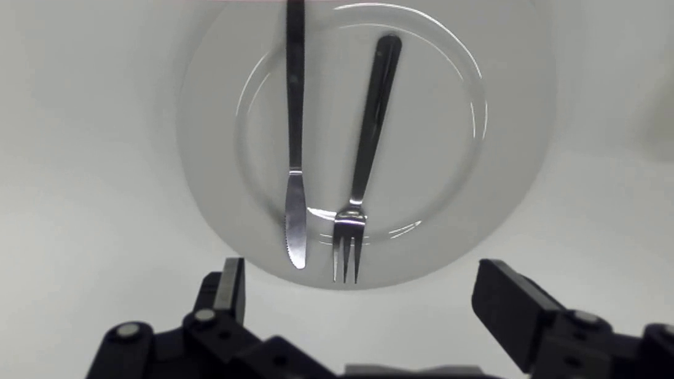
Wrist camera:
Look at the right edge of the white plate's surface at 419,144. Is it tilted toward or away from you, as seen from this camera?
away
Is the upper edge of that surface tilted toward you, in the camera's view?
yep
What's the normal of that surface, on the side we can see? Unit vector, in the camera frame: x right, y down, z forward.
x=0.09, y=0.44, z=-0.90
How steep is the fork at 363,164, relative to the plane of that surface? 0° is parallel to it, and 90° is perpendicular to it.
0 degrees
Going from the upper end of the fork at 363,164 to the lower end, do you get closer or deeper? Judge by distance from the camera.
deeper
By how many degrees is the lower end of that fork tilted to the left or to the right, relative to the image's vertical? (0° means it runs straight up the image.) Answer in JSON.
{"direction": "left", "degrees": 13}
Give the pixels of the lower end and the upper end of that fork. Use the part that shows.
336,282 and 392,34
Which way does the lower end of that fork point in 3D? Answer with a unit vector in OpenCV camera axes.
x=-0.17, y=0.89, z=0.41
